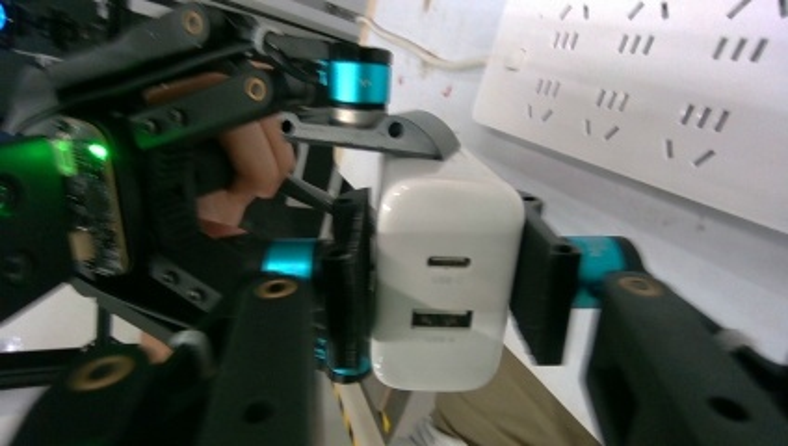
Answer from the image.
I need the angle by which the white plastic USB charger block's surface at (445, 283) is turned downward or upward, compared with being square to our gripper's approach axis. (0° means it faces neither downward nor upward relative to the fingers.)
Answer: down by 1°
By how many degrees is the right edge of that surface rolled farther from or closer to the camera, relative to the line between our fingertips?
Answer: farther by 2°
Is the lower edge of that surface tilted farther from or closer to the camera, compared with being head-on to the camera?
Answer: farther
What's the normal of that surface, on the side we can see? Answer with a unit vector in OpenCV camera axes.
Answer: x=0.04, y=0.33, z=-0.94
